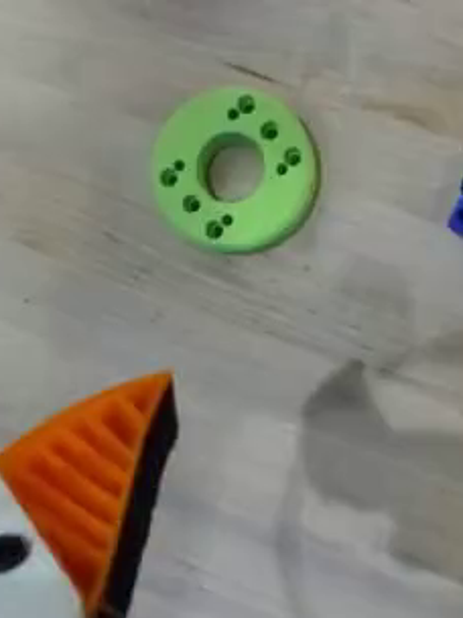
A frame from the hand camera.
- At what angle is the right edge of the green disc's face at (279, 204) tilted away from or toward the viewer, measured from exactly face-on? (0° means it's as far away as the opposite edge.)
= 11° toward.
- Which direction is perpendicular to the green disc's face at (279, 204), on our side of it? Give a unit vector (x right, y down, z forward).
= [-0.25, -0.05, -0.97]
